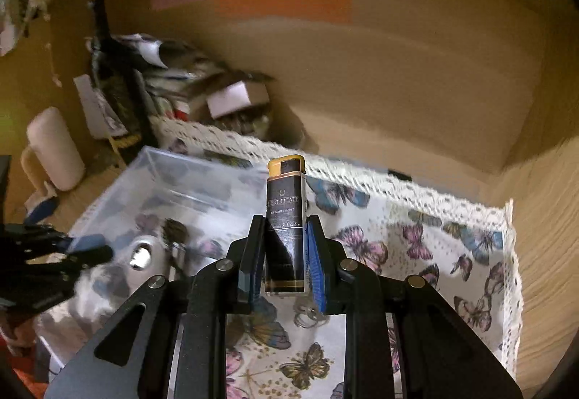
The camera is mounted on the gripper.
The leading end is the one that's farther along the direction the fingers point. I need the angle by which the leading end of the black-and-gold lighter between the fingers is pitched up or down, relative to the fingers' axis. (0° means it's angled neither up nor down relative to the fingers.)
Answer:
Up by 49°.
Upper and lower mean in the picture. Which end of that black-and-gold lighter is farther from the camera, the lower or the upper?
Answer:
Upper.
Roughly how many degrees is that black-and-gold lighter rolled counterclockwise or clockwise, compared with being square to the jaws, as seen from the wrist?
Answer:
Clockwise by 2°.
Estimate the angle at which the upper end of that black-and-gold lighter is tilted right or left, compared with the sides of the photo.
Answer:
Right by 1°.
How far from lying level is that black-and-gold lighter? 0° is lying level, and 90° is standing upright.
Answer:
20°.
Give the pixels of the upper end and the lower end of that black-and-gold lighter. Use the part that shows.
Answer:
(287,154) and (283,294)
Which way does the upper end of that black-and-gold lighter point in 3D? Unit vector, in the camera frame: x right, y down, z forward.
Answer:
x=0.02, y=-0.95, z=0.31
